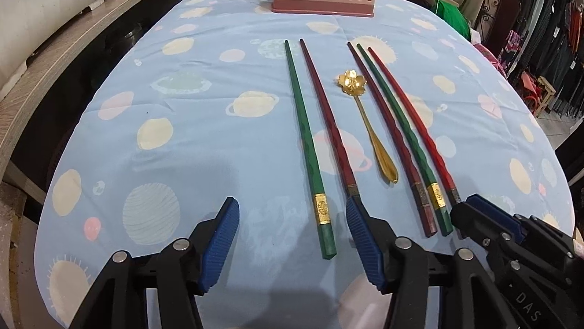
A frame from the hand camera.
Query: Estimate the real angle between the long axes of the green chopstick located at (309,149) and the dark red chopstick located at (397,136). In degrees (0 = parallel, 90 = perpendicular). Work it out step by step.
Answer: Ends: lower (330,259); upper (285,40)
Axis, upper to lower (right, down, forward): (0.12, 0.84, -0.53)
Other ends: upper (347,43); lower (433,235)
Other axis, lower to upper: (-0.09, -0.84, 0.53)
Result: 2°
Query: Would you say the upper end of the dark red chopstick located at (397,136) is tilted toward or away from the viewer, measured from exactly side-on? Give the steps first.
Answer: Ends: upper (347,43); lower (433,235)
Axis, lower to upper (right, down, forward): (-0.09, -0.84, 0.53)
Result: away from the viewer
